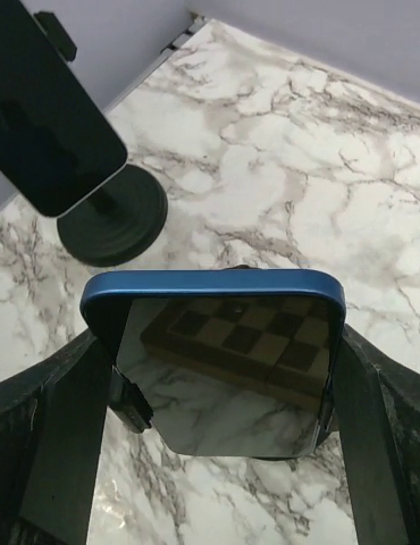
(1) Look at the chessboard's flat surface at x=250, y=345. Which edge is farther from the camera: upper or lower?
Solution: Lower
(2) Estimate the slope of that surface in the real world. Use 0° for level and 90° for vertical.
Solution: 77 degrees
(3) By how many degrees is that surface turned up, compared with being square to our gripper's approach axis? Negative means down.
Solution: -3
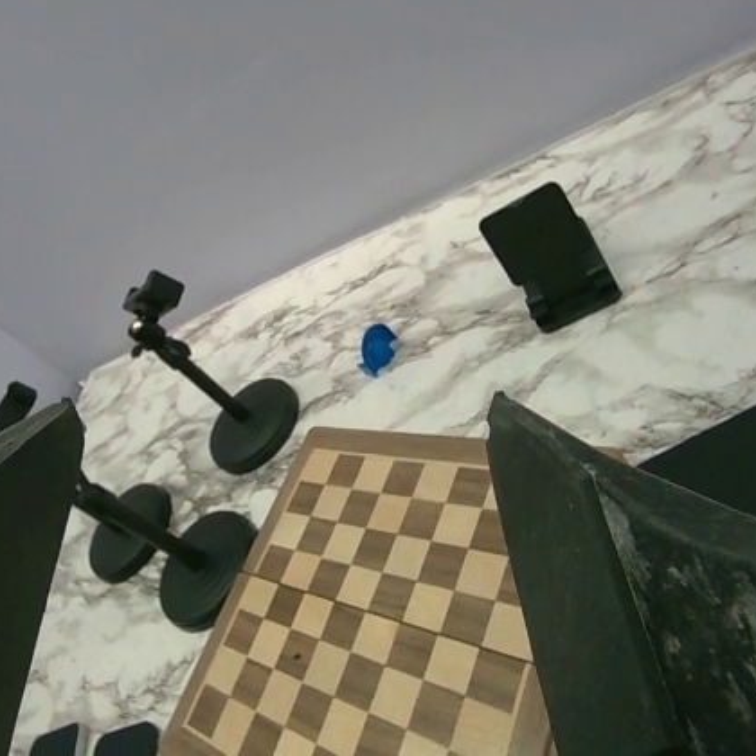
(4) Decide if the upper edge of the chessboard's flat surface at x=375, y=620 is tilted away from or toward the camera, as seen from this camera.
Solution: Away
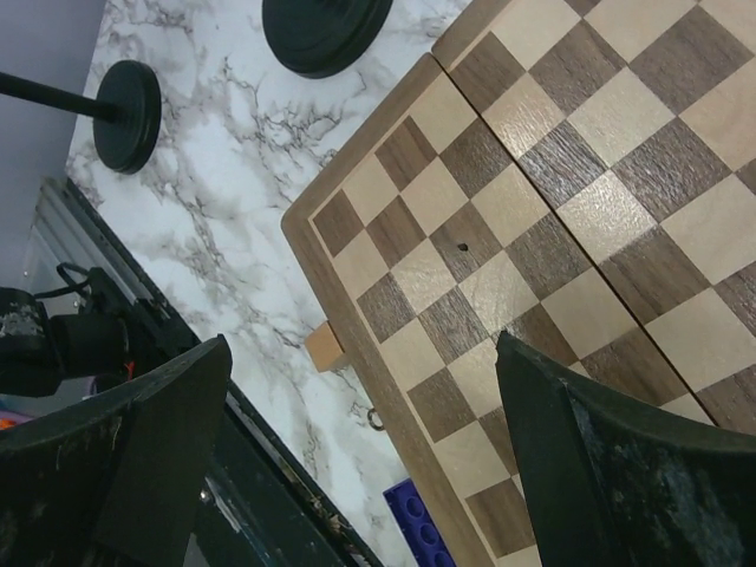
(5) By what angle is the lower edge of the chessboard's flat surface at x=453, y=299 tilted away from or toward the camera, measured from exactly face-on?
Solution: Away by 3 degrees
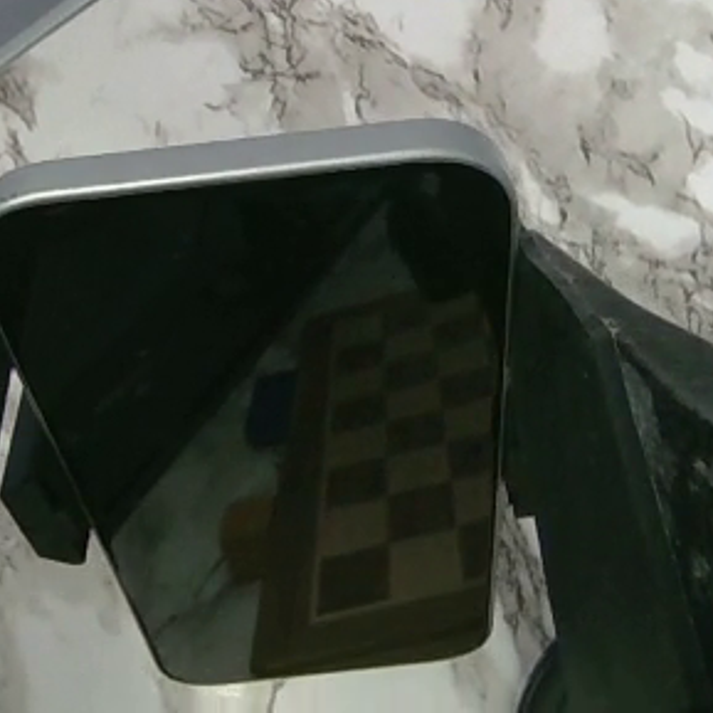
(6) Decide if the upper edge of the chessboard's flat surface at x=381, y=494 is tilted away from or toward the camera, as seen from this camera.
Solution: Toward
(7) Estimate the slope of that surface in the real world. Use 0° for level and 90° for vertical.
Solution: 63 degrees
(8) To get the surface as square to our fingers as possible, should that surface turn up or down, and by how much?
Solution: Turn it down by 13 degrees
